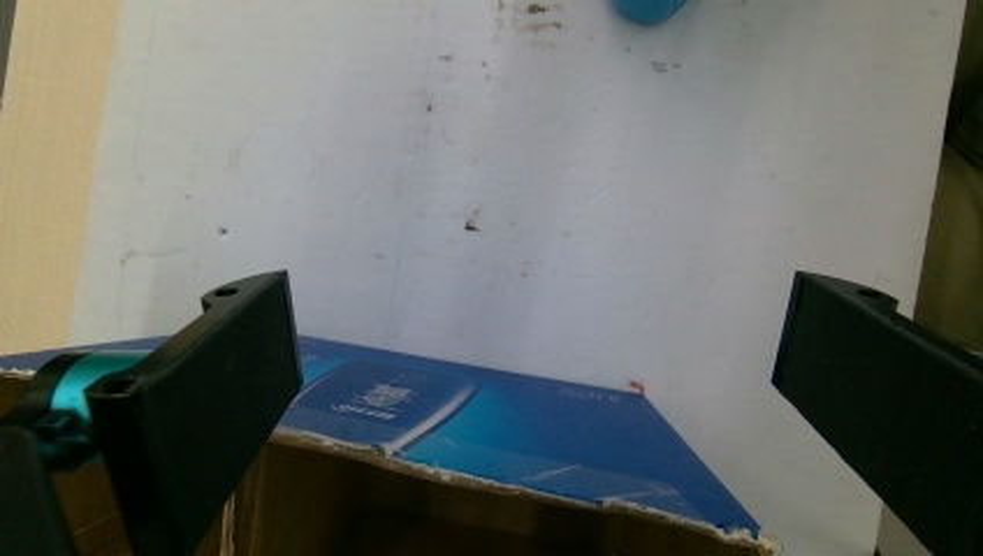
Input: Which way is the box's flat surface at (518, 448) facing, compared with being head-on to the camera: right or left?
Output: Right.
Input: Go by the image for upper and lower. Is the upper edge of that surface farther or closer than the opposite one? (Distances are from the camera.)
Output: Farther.
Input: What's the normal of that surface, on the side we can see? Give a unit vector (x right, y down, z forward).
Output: x=0.17, y=-0.98, z=-0.01
